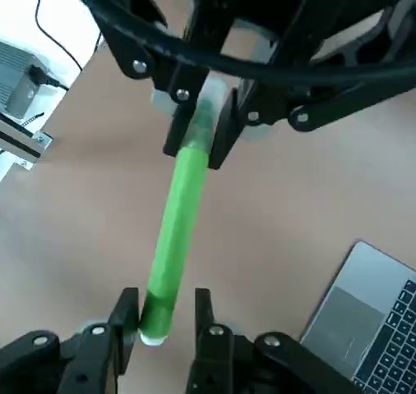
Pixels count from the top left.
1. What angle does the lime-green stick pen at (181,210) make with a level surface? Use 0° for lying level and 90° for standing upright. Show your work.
Ends: lower (150,345); upper (212,77)
Axis, upper to lower (right, down, forward): x=-0.22, y=0.97, z=-0.11
Up: x=-0.06, y=-0.17, z=-0.98
Result: 3 deg.
